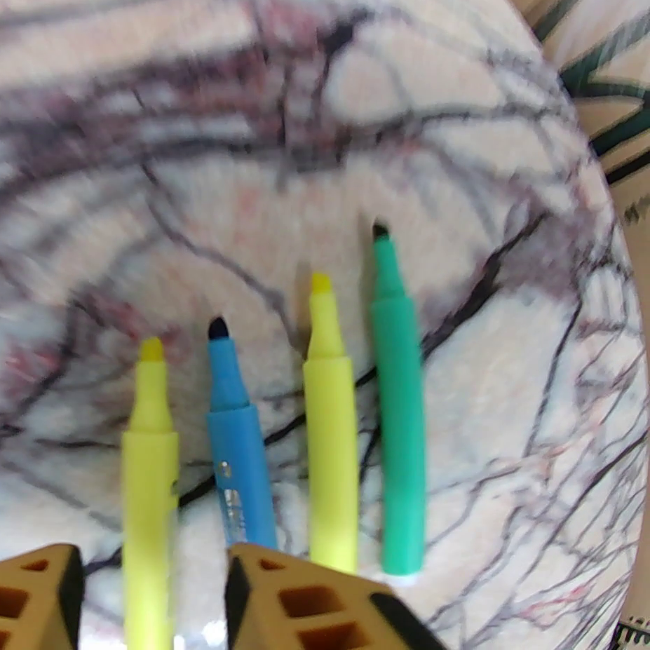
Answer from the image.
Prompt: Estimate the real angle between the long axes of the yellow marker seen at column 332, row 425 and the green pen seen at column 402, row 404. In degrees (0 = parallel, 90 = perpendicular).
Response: 1 degree

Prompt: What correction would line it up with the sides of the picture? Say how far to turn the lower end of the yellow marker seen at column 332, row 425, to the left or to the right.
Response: turn it 3 degrees to the left

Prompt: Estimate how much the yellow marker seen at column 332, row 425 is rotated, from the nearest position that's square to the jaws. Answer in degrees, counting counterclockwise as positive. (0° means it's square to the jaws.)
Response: 3

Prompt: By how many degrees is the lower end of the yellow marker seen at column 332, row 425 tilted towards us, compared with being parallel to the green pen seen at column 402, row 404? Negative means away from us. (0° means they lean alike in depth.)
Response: 1

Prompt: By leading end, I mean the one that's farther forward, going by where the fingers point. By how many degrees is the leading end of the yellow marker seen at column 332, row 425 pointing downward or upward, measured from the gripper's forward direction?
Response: 49 degrees upward

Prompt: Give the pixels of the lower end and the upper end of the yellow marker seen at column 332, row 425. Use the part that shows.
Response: column 332, row 574 and column 318, row 273

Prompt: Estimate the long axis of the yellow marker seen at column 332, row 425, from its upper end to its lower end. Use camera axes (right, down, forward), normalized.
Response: (0.11, 0.98, -0.14)

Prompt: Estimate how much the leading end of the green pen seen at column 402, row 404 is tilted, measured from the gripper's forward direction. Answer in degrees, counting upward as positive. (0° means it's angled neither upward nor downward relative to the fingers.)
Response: 50

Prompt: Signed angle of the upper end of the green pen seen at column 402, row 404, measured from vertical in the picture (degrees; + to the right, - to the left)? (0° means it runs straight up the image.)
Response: -3

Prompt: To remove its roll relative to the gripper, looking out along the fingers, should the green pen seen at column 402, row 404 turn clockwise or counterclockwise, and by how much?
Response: turn it 4 degrees clockwise

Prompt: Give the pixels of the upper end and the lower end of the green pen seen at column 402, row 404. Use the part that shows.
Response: column 378, row 221 and column 399, row 584

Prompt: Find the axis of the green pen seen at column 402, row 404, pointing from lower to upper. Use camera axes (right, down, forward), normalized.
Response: (-0.12, -0.99, 0.12)

